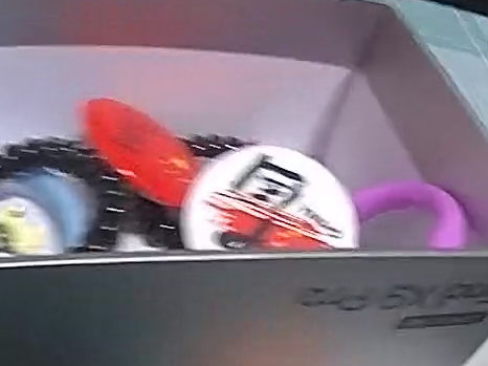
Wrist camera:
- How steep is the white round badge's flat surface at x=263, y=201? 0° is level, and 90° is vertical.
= 23 degrees
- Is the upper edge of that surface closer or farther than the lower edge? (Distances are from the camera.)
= farther
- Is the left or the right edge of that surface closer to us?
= left
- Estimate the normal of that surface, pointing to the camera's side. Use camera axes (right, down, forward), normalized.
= [0.13, -0.41, -0.90]
